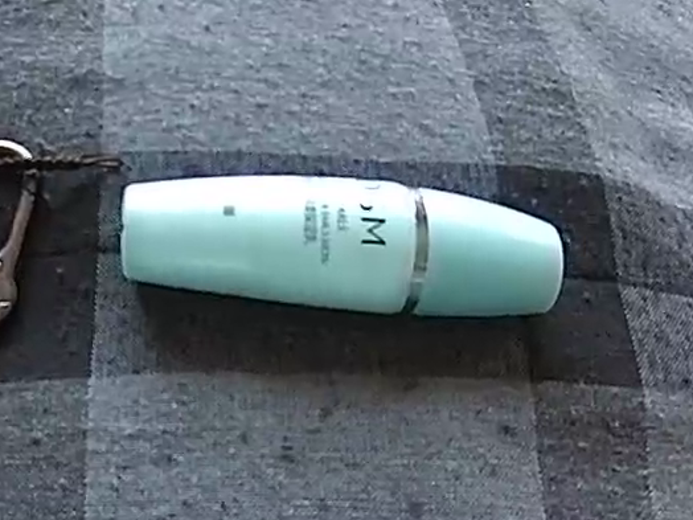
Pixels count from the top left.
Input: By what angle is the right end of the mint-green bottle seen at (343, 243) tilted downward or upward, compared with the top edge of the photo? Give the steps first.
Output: Ends: right (562, 274); left (121, 228)
Result: down by 6°
